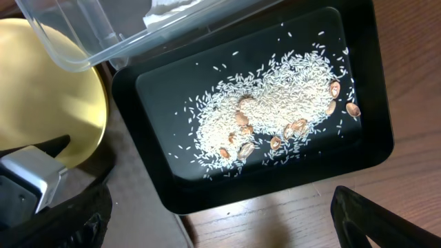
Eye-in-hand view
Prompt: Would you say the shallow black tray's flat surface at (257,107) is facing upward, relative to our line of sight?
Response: No

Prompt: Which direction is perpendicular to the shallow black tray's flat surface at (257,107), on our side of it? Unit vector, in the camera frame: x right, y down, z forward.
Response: x=-0.06, y=0.27, z=-0.96

